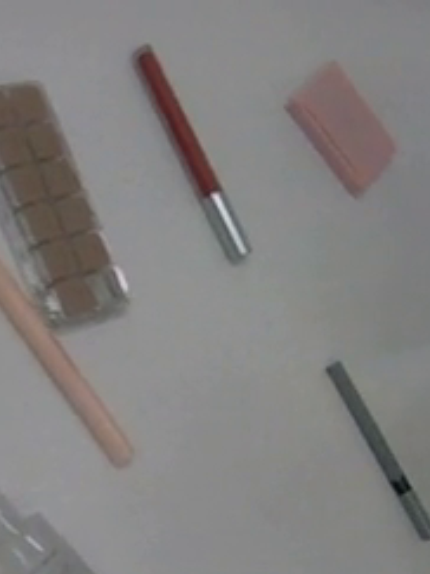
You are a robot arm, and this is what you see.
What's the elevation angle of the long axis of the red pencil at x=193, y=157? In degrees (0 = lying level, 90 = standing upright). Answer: 0 degrees
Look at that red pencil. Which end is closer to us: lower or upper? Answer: lower
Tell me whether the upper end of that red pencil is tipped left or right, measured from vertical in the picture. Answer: left
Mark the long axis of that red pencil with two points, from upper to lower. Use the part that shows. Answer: x=140, y=49 and x=243, y=259
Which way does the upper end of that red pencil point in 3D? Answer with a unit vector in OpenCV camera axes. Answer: x=-0.46, y=-0.88, z=0.10
